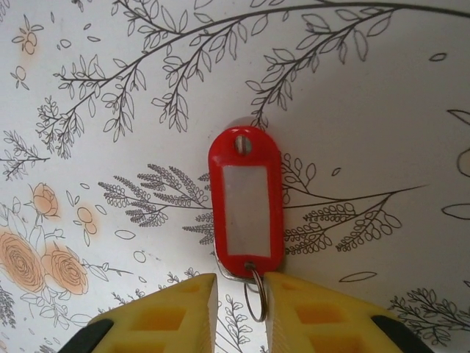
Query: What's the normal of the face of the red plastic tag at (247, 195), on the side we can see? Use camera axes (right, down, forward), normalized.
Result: (-0.33, 0.31, -0.89)
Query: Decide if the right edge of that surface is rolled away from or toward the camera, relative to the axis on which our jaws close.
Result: toward the camera
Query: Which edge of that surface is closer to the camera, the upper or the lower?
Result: the upper edge
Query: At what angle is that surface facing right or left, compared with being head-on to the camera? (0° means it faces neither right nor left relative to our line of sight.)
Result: 18° left
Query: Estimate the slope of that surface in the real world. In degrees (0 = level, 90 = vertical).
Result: 4°
